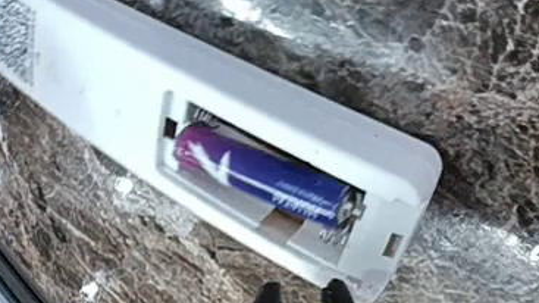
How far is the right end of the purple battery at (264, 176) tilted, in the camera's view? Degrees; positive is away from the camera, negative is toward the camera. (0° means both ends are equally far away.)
-24
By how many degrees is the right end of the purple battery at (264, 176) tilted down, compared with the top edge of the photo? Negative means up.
26
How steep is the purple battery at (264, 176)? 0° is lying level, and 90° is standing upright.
3 degrees
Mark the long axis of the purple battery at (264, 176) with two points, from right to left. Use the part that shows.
(350, 216) and (179, 133)
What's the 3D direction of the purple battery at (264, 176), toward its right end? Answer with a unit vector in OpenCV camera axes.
x=0.83, y=0.38, z=-0.40
